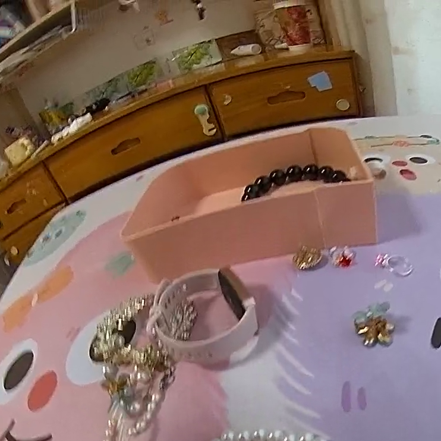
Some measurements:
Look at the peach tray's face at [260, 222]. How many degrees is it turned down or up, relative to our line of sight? 32° down.
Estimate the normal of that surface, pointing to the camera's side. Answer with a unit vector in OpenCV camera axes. x=-0.12, y=0.53, z=-0.84
